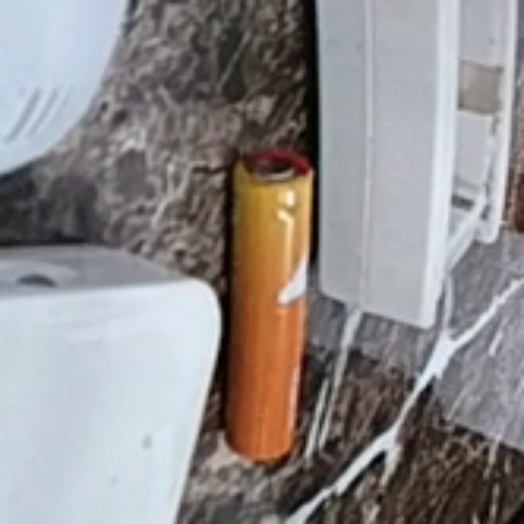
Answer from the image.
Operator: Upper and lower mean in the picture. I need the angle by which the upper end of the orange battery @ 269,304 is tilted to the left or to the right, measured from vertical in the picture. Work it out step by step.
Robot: Ends: upper 272,149; lower 259,459
Result: 2 degrees to the right
